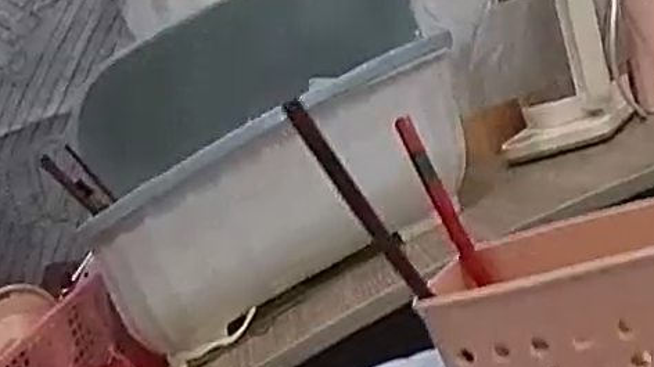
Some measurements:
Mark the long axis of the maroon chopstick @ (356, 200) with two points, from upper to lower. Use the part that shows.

(288, 101) and (428, 299)

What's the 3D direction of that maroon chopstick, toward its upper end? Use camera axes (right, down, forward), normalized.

x=-0.59, y=-0.75, z=-0.29

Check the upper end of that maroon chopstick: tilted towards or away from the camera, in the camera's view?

Towards the camera

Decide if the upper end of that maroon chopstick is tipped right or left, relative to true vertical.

Left

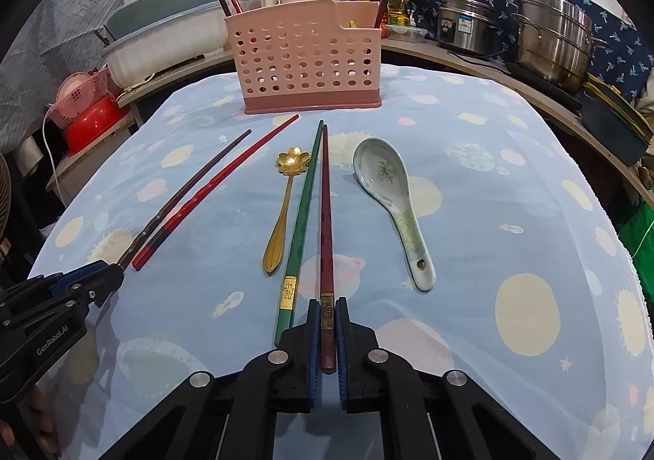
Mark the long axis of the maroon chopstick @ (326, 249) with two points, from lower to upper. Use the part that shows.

(328, 374) and (324, 124)

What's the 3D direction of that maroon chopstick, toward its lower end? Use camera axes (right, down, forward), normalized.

x=0.01, y=0.72, z=-0.69

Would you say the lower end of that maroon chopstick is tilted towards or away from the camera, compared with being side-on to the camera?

Towards the camera

